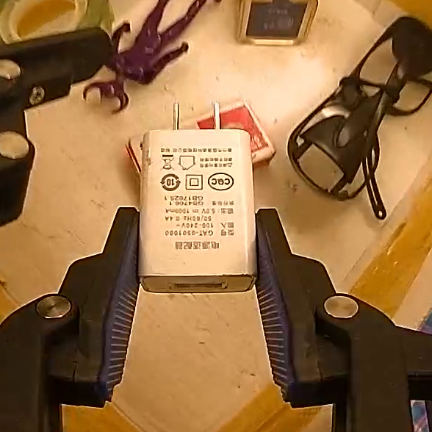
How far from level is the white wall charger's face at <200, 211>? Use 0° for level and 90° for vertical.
3 degrees.
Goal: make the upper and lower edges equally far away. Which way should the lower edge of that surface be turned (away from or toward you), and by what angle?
Turn it 18 degrees away from me.
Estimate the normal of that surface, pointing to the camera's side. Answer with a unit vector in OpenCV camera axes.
x=0.01, y=-0.30, z=-0.95
